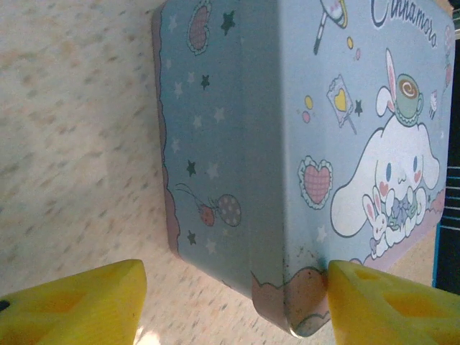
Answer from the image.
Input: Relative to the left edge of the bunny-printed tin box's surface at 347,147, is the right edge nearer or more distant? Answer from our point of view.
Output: more distant
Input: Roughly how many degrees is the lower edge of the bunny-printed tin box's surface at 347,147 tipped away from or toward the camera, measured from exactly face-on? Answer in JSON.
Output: {"direction": "away", "degrees": 2}
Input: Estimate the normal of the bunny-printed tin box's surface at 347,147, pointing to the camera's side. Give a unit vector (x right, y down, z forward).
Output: [0.64, 0.07, -0.76]
